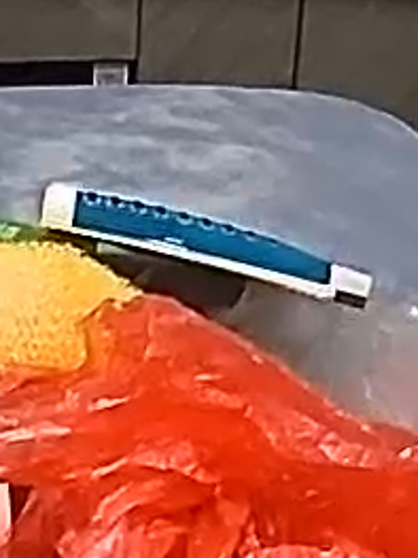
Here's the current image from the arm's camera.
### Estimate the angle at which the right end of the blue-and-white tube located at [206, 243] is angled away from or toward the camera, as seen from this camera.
5° away from the camera.

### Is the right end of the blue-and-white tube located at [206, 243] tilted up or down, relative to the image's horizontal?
Down.

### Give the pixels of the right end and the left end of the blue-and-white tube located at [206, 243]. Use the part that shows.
[370, 291] and [40, 203]

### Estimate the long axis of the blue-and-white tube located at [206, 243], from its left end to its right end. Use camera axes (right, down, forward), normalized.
x=0.97, y=0.24, z=0.09

